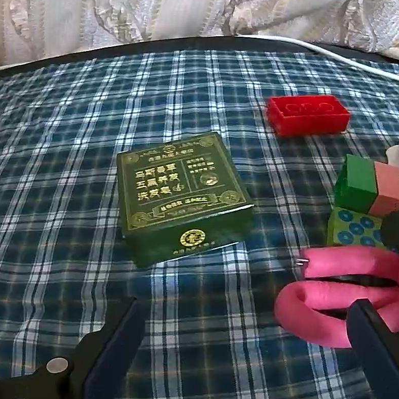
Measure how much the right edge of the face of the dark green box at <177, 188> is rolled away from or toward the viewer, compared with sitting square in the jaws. 1° away
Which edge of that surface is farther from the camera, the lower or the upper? upper
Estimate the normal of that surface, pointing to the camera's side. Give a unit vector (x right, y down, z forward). (-0.07, -0.67, -0.74)
